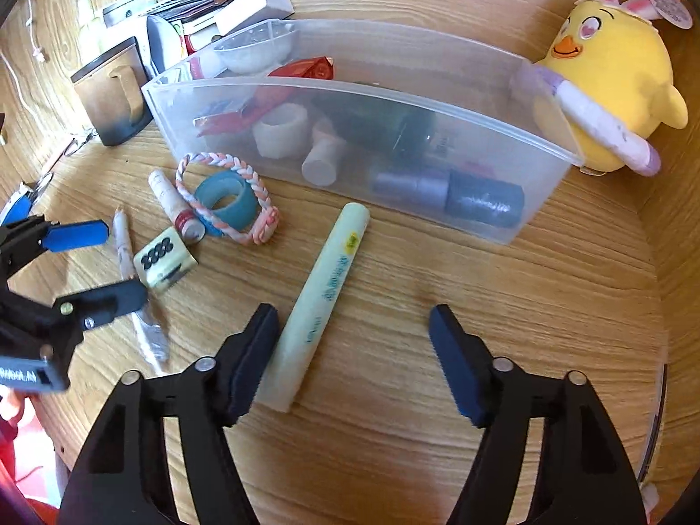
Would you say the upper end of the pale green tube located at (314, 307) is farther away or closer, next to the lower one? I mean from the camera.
Farther away

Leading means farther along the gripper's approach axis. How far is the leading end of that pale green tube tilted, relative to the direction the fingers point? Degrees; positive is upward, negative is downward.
43

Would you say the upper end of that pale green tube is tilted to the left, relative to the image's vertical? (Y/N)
N

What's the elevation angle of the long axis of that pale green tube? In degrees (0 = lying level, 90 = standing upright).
1°

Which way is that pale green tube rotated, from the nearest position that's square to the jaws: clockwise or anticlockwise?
Clockwise

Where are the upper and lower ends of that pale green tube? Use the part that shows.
(360, 204) and (270, 409)

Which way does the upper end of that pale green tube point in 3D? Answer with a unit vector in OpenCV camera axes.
x=0.34, y=-0.83, z=0.44

